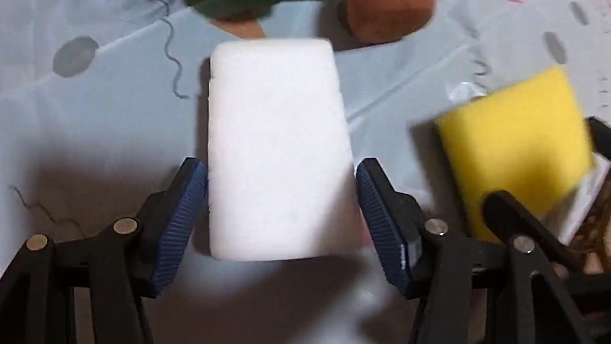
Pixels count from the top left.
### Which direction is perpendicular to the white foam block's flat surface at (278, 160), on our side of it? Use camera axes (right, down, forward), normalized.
x=0.10, y=-0.17, z=-0.98

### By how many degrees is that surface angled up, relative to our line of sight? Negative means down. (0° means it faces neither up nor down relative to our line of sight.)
12

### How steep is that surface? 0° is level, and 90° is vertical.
4 deg

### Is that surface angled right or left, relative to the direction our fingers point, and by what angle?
1 deg right

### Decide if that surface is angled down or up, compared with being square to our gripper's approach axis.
up

